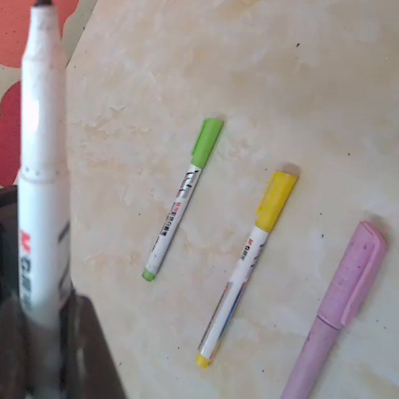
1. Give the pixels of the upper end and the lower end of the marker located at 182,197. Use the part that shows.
216,117 and 146,280
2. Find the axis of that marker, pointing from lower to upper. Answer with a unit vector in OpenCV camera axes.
[0.43, -0.90, -0.09]
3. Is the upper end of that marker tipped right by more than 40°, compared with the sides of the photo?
No.
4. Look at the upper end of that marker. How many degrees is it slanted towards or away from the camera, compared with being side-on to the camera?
6° towards the camera.
